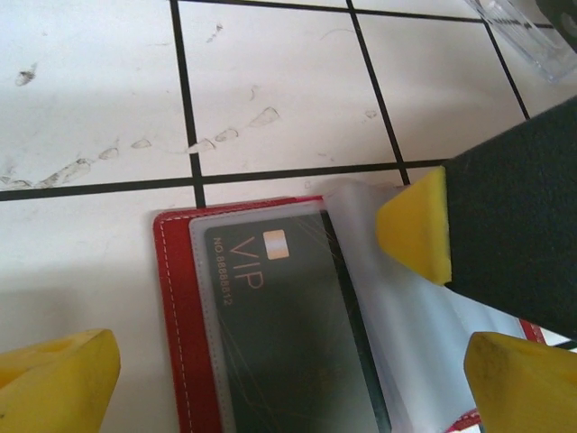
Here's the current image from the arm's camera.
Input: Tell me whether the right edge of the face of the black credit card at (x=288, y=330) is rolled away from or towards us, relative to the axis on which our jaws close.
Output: Away from us.
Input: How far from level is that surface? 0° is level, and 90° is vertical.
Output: 1°.
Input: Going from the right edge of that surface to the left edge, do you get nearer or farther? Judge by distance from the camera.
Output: Nearer.
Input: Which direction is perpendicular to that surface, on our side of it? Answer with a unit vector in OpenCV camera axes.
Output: [0.25, -0.33, -0.91]
